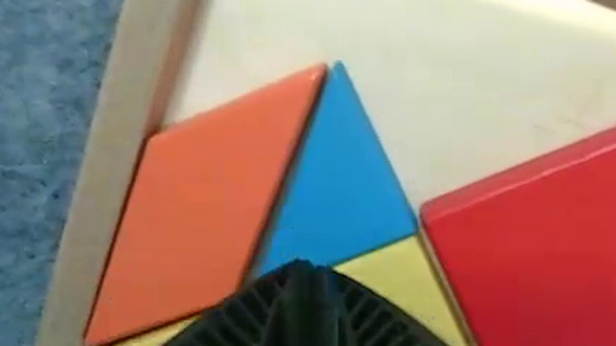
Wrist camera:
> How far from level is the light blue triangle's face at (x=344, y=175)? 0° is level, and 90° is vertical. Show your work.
Normal (right, down, forward): x=-0.14, y=0.24, z=-0.96
Up: x=-0.17, y=0.29, z=-0.94
Result: 3 deg
